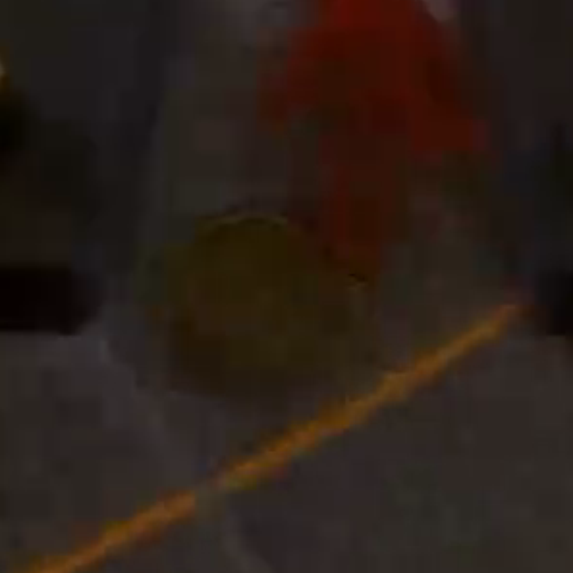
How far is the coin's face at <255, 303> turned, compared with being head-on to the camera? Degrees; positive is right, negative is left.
8
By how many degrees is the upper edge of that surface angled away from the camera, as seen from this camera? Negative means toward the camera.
-9
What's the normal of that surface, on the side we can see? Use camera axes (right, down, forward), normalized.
x=0.16, y=0.15, z=-0.98
